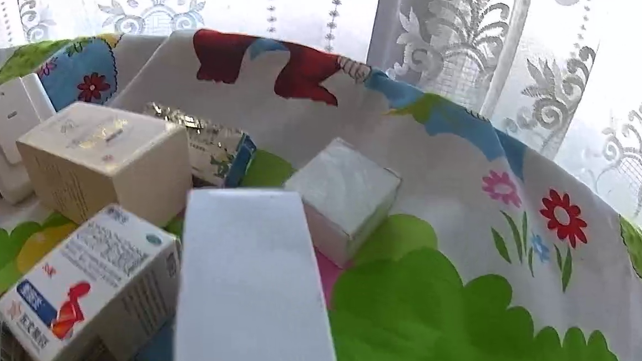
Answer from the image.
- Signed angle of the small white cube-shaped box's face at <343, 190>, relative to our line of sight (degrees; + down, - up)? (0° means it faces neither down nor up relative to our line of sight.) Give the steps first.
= Normal (right, down, forward): (0.05, -0.60, -0.80)
Result: -35
